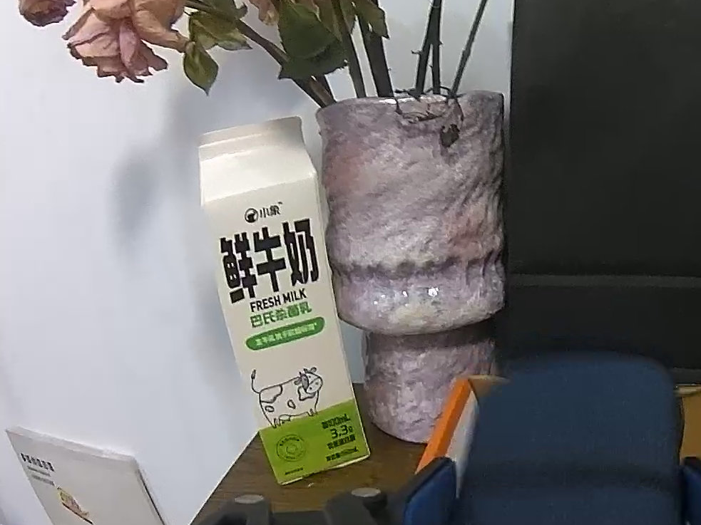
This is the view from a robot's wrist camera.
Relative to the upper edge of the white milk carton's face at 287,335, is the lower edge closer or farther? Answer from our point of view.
Farther

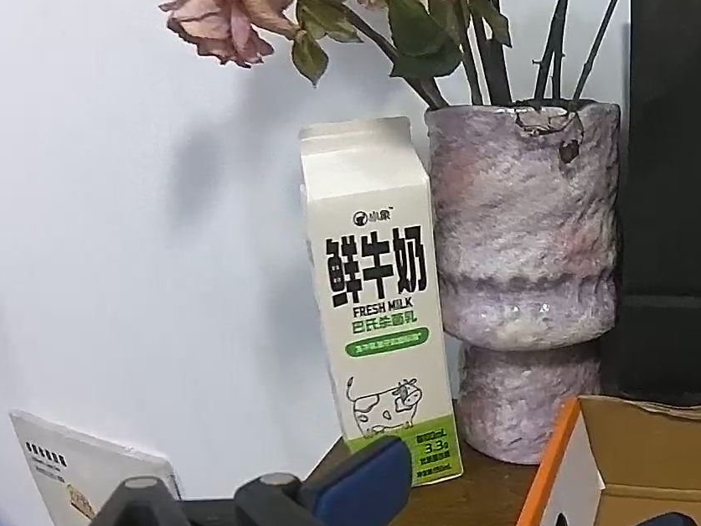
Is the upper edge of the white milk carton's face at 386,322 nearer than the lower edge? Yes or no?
Yes

